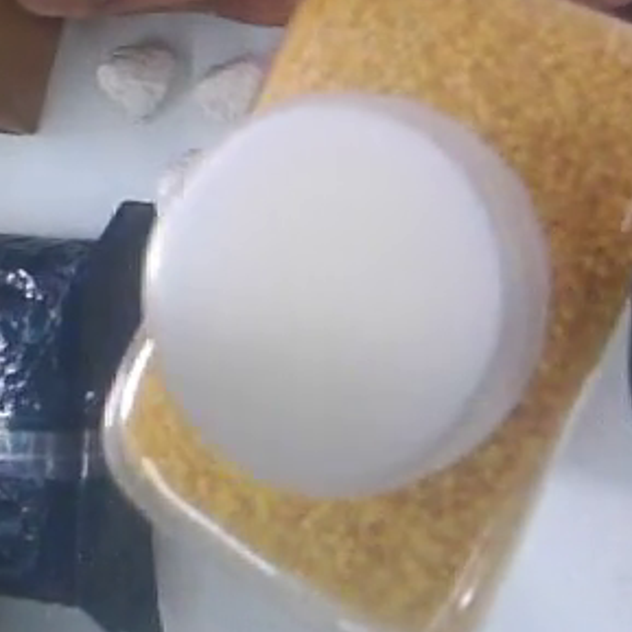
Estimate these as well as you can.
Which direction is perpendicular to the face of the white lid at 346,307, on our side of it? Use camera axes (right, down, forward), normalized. x=-0.24, y=0.00, z=-0.97
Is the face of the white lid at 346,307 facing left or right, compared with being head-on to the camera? Left
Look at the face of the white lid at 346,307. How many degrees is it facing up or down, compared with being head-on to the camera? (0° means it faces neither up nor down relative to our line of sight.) 0 degrees
